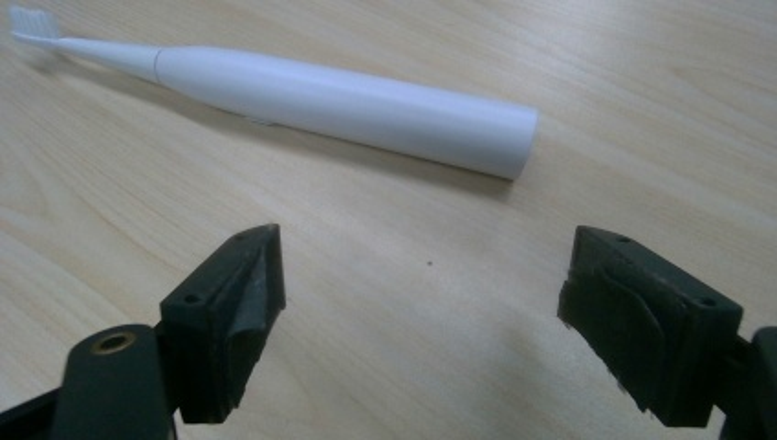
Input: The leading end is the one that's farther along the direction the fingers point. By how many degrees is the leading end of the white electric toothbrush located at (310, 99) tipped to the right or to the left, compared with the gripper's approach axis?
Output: left by 74°
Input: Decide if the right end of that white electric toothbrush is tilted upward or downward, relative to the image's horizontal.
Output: down
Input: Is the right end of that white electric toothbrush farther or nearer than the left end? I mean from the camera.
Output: nearer
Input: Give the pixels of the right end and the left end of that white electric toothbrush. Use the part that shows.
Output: (532, 147) and (13, 34)
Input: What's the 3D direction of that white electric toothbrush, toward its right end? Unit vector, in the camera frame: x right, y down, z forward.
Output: x=0.95, y=0.26, z=-0.19
